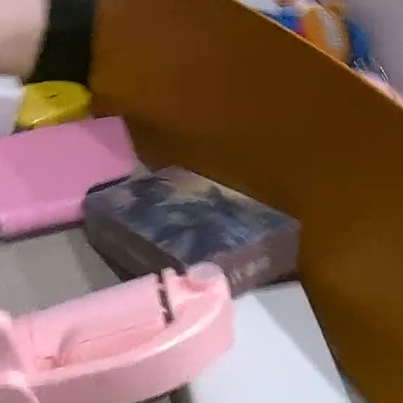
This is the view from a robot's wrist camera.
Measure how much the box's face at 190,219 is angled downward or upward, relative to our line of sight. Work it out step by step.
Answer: Normal (right, down, forward): [-0.06, -0.91, -0.42]
Result: upward by 63 degrees
